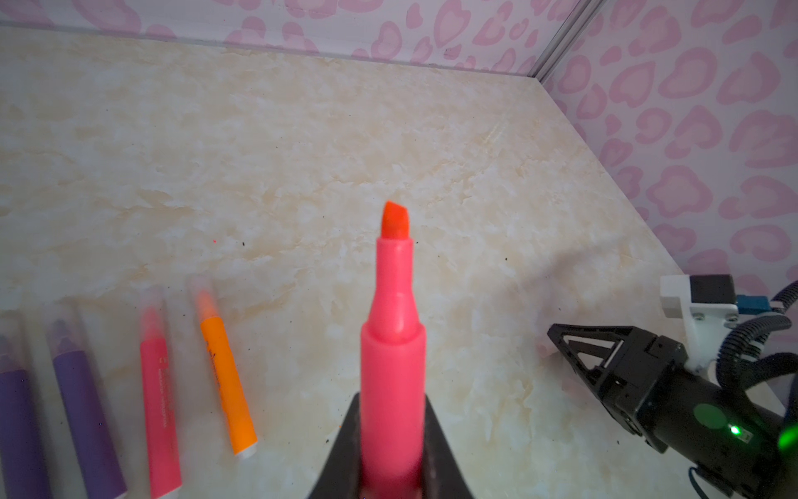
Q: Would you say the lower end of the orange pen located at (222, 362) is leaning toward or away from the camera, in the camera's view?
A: toward
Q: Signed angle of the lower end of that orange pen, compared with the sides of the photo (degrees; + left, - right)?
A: -15
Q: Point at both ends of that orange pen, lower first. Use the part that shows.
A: (248, 457) and (199, 274)
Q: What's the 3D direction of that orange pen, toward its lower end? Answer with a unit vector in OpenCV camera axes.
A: x=0.48, y=0.82, z=-0.31
